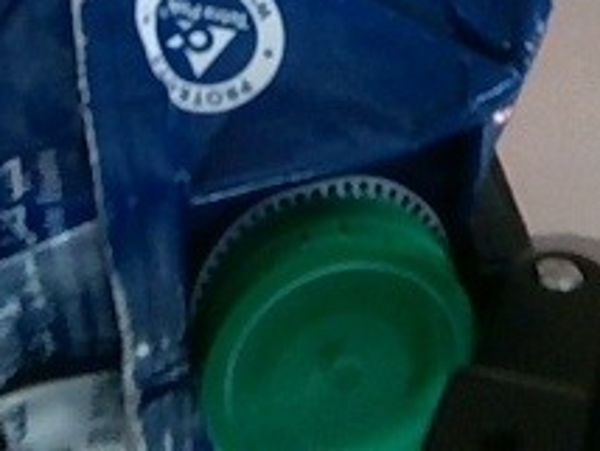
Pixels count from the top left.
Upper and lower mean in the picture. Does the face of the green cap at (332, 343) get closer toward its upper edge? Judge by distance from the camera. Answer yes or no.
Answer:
Yes
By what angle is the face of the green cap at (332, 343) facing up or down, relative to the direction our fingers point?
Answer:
7 degrees down
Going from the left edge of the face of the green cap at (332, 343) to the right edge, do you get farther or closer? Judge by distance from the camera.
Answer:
Farther
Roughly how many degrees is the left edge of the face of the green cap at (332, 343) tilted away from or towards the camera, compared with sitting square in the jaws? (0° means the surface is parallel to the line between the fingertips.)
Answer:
9 degrees towards
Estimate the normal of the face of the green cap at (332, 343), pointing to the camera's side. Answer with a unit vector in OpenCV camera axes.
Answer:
x=0.12, y=0.58, z=-0.81
